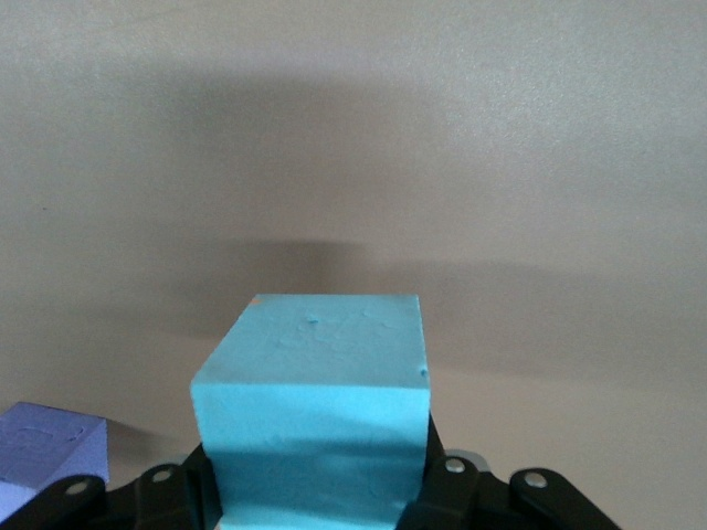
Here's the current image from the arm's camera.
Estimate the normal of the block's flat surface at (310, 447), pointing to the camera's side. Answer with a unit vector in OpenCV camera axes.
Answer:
[-0.08, 0.33, -0.94]
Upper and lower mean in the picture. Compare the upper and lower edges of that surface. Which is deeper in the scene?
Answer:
the lower edge
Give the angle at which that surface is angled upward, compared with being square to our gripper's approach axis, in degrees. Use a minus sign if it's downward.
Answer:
-13
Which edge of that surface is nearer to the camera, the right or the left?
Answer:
the right edge
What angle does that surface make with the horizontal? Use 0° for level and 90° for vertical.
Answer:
2°
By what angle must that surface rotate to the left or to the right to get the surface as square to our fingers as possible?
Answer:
turn it 5° to the right
